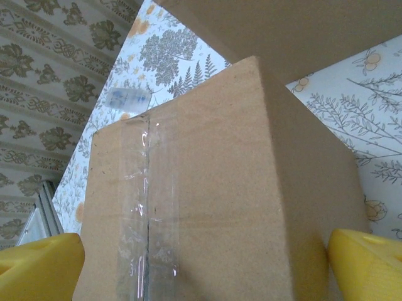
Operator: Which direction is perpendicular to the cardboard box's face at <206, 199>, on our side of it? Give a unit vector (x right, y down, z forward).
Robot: (-0.62, -0.23, -0.75)
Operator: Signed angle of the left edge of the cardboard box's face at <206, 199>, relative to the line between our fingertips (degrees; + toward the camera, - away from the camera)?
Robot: -38
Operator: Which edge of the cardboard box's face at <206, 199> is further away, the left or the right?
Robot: left
